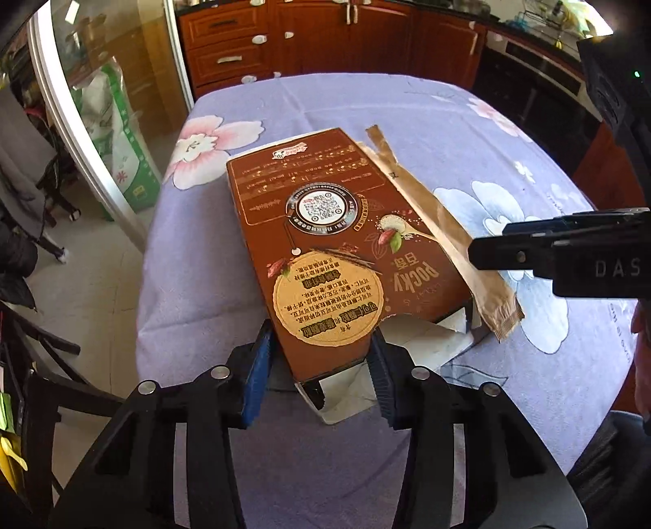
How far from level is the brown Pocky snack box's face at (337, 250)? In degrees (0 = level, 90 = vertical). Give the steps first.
Normal (right, down, forward): [-0.02, -0.50, -0.86]
Up: [0.03, -0.53, -0.85]
Result: 3 degrees.

